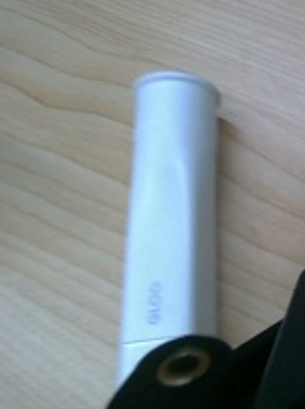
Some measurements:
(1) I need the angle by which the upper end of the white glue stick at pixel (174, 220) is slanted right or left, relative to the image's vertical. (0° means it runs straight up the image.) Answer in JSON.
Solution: {"direction": "right", "degrees": 2}
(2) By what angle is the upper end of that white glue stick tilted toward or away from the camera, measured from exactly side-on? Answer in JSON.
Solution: {"direction": "away", "degrees": 17}
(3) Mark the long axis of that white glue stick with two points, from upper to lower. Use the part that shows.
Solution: (179, 71) and (169, 379)
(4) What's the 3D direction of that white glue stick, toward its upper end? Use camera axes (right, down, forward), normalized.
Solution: (0.03, -0.96, 0.29)
